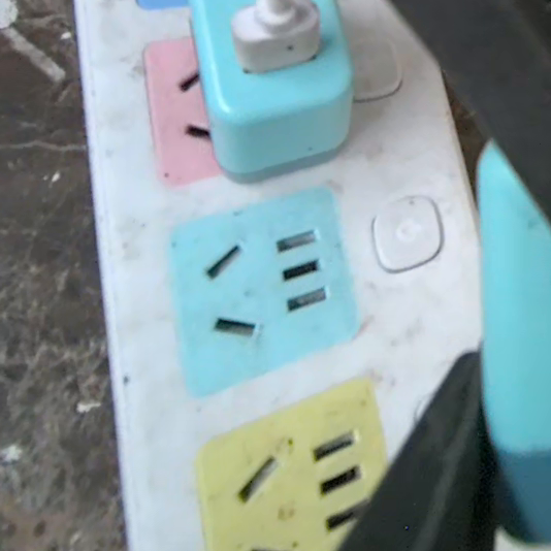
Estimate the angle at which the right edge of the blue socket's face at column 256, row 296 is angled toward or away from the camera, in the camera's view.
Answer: 2° toward the camera.
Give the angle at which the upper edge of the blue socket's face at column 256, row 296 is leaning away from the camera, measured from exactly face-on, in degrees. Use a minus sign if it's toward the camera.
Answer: 7
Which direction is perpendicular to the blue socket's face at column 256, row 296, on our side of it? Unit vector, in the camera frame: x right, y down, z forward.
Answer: (-0.02, -0.14, -0.99)
